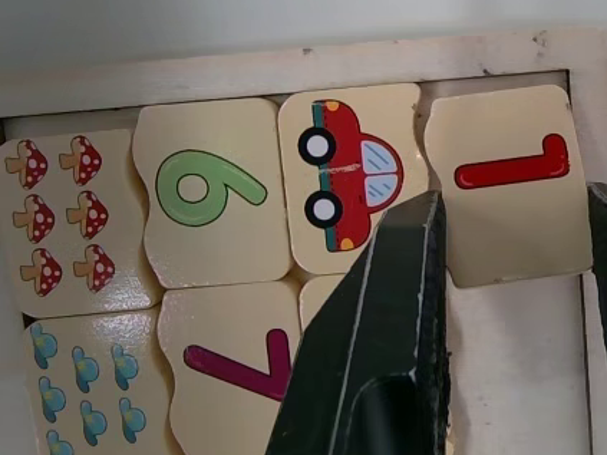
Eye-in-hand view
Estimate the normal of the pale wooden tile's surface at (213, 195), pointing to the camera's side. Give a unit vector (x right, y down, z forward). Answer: (-0.26, 0.16, -0.95)
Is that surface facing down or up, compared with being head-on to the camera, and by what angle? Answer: 7° down
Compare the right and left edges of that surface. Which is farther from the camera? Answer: left
